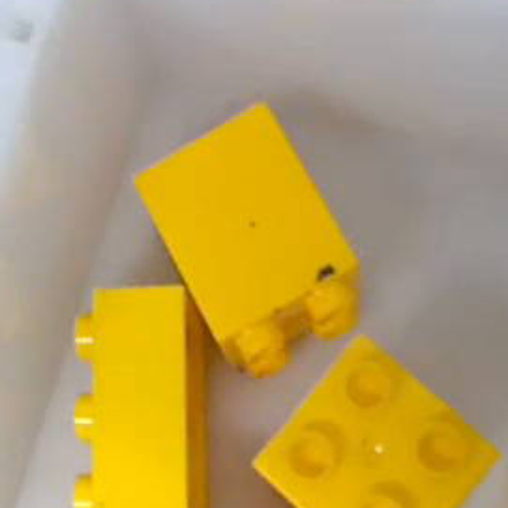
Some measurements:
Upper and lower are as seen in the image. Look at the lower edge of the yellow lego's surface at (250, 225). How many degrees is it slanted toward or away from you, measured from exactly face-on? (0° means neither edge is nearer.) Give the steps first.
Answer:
Normal (right, down, forward): x=-0.11, y=-0.25, z=-0.96
Result: 16° toward me
